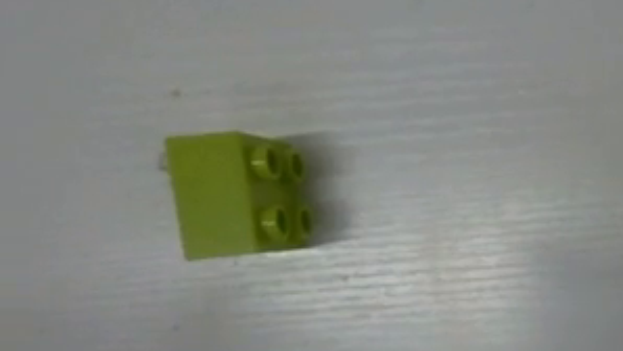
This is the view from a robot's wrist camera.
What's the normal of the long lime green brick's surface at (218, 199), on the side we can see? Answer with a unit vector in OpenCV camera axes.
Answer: (-0.36, -0.05, -0.93)
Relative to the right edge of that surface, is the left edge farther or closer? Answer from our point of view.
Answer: farther
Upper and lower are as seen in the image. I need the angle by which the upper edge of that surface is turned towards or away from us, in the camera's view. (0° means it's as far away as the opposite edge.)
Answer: 1 deg away from us
